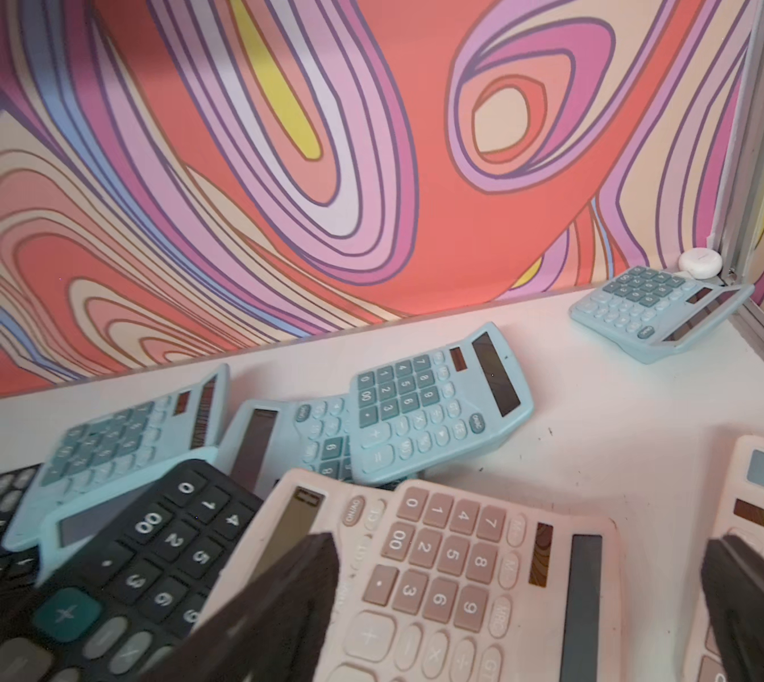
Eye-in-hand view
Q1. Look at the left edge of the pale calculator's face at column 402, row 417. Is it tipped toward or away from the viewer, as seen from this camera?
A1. away from the viewer

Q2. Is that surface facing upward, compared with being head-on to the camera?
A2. yes

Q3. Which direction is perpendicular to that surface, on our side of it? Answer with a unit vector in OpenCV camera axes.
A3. x=-0.29, y=-0.77, z=-0.56

